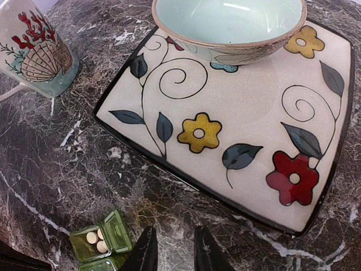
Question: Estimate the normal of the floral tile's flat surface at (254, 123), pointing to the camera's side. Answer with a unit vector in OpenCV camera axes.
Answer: (-0.24, -0.35, -0.90)

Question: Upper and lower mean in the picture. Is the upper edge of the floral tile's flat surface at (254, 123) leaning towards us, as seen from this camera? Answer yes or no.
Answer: no

